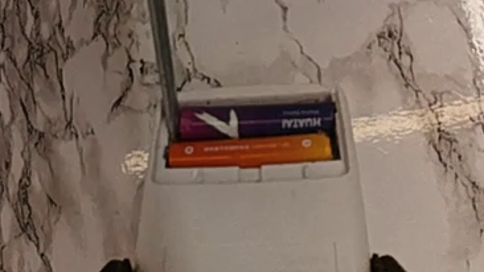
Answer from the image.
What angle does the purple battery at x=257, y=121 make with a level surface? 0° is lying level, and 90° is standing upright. 8 degrees
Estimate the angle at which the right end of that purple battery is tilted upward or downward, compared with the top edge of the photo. 3 degrees up
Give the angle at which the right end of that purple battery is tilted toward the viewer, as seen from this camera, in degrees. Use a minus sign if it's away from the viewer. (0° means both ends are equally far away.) 3
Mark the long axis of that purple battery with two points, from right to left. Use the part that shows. x=335, y=117 and x=180, y=124
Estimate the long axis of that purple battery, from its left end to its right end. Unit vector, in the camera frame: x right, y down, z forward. x=0.99, y=-0.04, z=-0.09
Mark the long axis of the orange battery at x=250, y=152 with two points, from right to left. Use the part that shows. x=332, y=146 and x=168, y=155
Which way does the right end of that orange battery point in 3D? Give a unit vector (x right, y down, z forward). x=0.99, y=-0.06, z=-0.09
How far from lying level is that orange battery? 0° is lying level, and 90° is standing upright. 8 degrees
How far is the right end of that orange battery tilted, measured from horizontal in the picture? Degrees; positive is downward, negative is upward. -3
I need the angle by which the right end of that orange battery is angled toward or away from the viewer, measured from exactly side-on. 4 degrees toward
